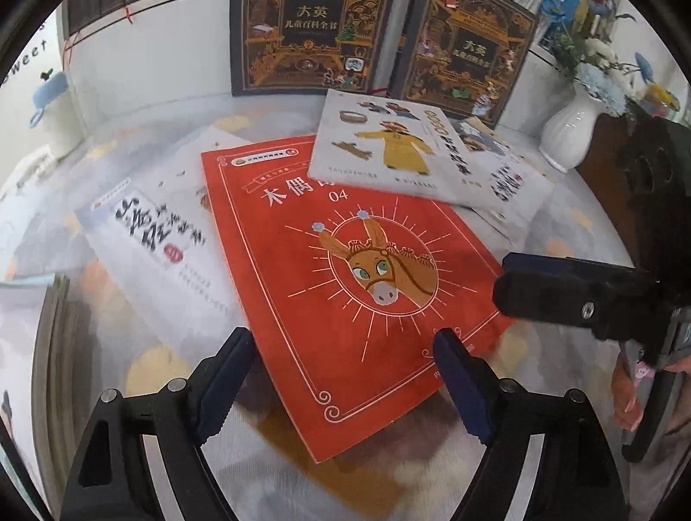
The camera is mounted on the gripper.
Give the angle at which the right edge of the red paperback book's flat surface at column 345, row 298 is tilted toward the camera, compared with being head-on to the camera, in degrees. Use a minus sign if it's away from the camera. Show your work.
Normal (right, down, forward): x=0.18, y=-0.57, z=-0.80
Result: -12
